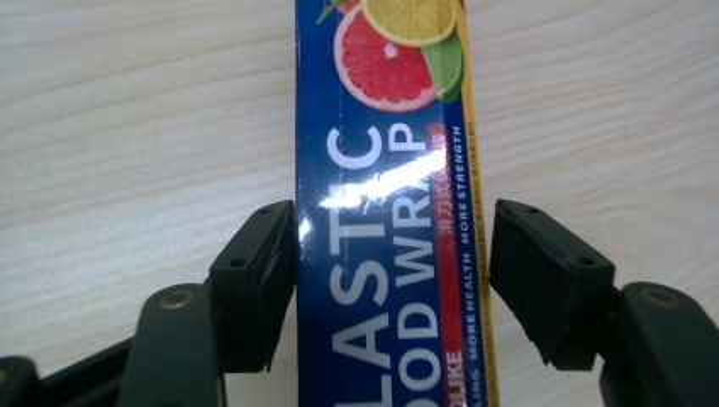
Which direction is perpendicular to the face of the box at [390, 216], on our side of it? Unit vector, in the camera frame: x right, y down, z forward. [0.02, -0.20, -0.98]
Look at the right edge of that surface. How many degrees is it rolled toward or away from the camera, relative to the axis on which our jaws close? away from the camera by 1 degree
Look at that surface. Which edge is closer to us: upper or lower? the lower edge
